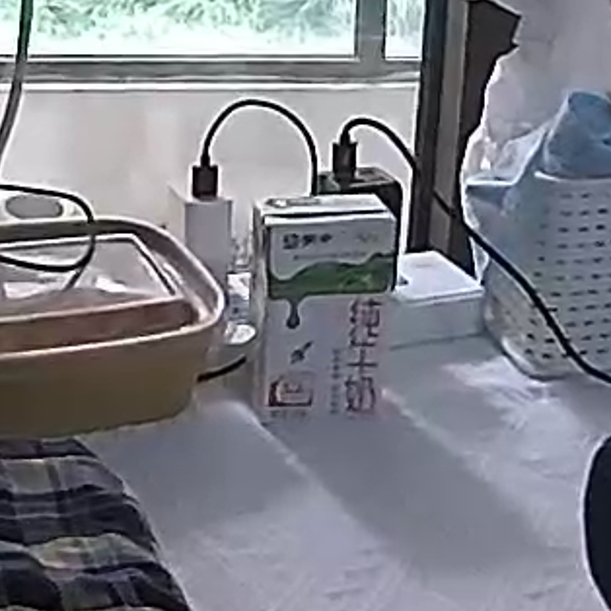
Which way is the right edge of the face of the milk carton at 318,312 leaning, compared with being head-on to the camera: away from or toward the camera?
away from the camera

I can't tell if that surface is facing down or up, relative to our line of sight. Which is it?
down

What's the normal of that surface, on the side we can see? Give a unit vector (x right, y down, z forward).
[0.20, 0.36, -0.91]

